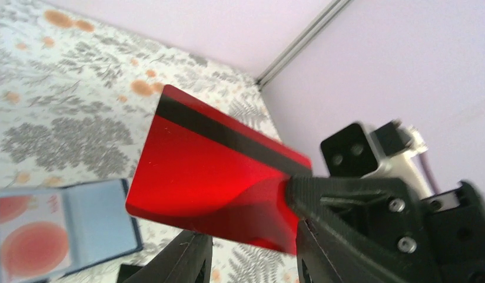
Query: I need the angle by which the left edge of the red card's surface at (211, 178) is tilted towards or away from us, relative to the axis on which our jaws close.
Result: Towards by 40°
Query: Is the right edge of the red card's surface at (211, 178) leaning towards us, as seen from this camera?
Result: No
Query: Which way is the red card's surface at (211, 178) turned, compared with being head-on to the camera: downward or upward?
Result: Up
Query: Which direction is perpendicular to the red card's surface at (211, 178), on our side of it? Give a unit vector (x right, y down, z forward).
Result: x=0.59, y=-0.38, z=-0.71
